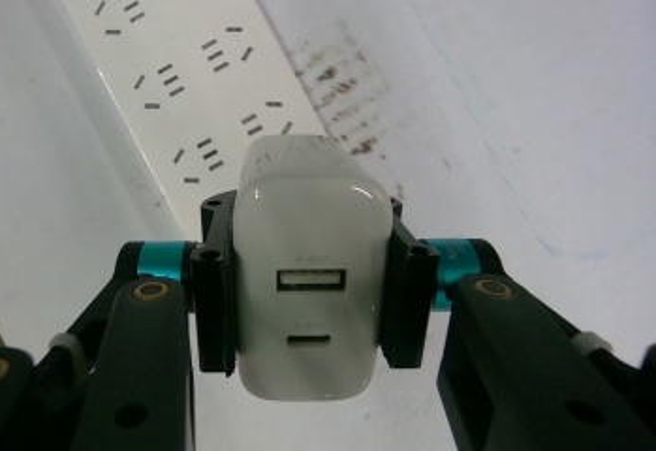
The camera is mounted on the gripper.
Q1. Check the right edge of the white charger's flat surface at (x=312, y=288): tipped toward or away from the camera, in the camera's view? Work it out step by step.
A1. Normal (right, down, forward): [0.19, 0.29, -0.94]
Result: Away

